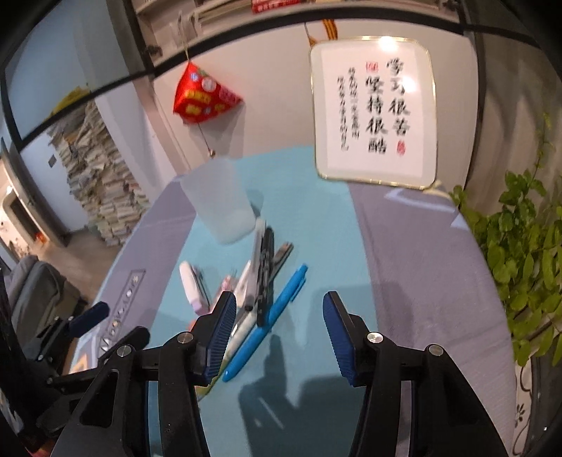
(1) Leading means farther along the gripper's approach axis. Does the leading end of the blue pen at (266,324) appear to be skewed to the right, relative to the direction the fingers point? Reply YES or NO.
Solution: YES
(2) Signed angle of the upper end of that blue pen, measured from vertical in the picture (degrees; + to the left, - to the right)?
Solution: -36
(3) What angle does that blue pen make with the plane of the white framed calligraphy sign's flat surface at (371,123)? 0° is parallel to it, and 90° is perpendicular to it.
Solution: 64°
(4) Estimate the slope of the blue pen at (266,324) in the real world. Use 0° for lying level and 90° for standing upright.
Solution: 1°
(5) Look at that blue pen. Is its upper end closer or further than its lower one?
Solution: further
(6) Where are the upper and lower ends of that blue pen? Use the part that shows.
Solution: (307,265) and (223,381)
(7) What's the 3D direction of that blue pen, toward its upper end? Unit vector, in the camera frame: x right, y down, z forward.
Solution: [0.55, -0.65, 0.52]
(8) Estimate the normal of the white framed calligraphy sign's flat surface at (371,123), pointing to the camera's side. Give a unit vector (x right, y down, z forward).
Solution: [-0.46, 0.33, -0.82]
